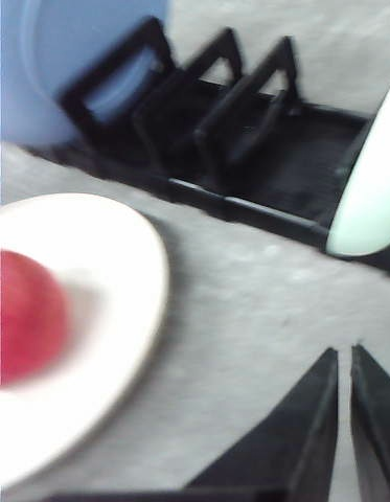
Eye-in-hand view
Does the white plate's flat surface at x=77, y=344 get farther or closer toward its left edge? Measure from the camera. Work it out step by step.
Normal (right, down, forward): x=-0.37, y=-0.58, z=-0.72
Result: Farther
